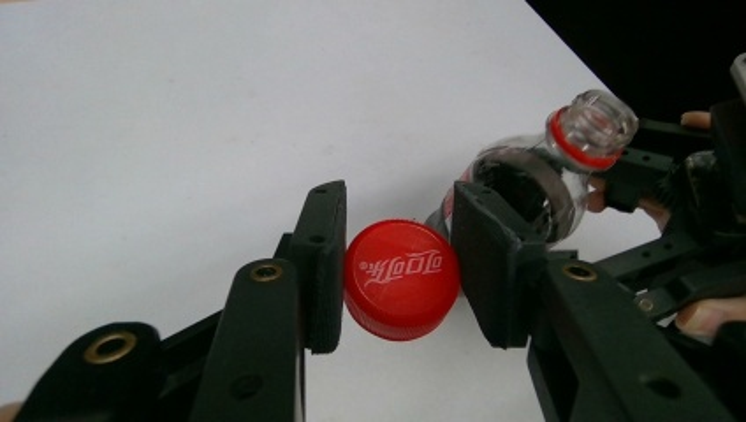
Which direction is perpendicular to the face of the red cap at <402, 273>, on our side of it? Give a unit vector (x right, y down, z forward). x=0.06, y=-0.52, z=-0.85
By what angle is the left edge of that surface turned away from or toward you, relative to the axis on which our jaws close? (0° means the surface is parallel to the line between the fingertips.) Toward by 4°.
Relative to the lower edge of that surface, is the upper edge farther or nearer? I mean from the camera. Farther.
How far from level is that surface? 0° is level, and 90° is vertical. 14°.
